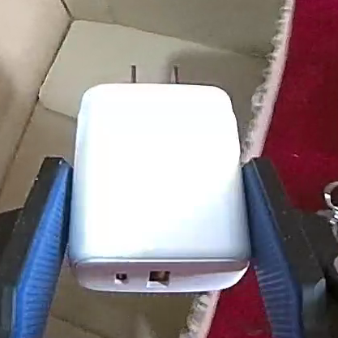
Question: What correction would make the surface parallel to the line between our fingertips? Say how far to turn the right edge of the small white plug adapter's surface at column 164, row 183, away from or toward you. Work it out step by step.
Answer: Normal (right, down, forward): x=0.01, y=-0.47, z=-0.88
Line between the fingertips: x=1.00, y=0.00, z=0.02
Result: turn it away from me by 1 degree

